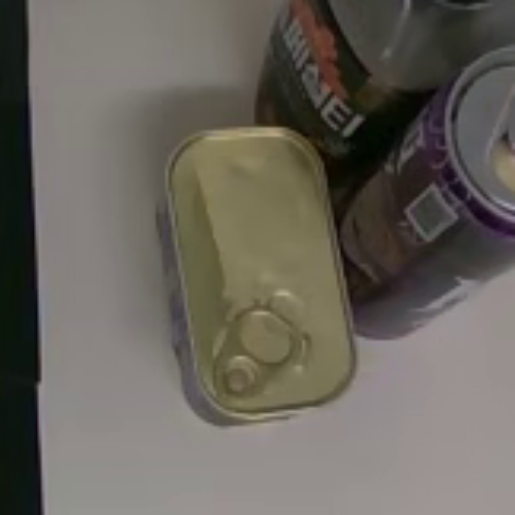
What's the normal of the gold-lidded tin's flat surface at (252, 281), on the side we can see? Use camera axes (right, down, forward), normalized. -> [0.15, -0.23, -0.96]
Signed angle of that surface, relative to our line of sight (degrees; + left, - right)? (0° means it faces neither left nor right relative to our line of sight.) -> -9
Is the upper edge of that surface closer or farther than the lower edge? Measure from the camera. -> Farther.
